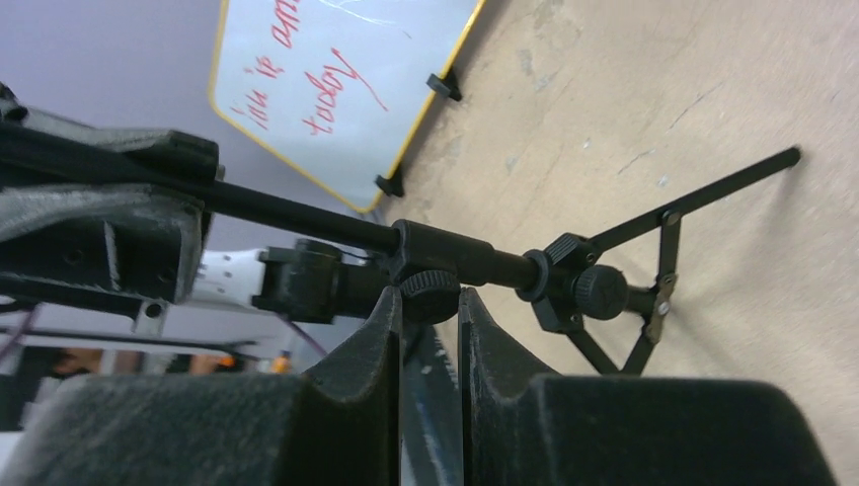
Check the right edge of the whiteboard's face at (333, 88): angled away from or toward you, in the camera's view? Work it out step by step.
Normal (right, down, forward): [-0.35, 0.51, -0.78]
Result: toward me

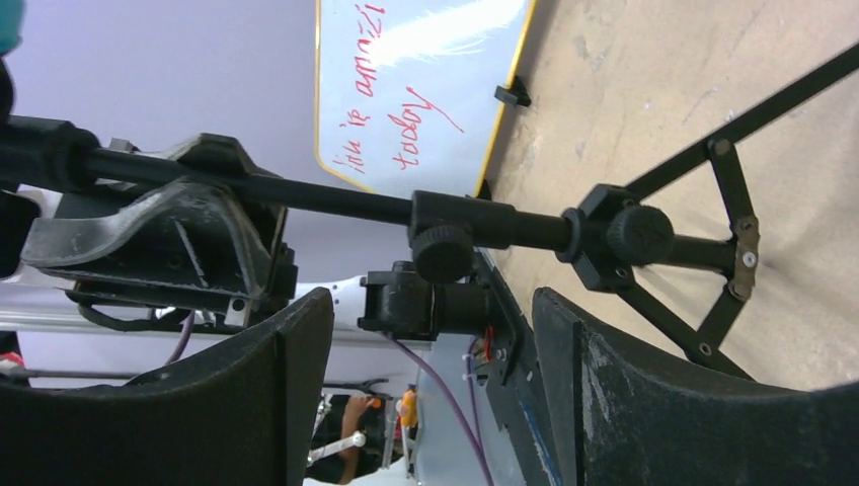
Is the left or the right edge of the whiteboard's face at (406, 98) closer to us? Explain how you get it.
Normal (right, down, forward): [-0.49, 0.50, -0.71]
Result: the right edge

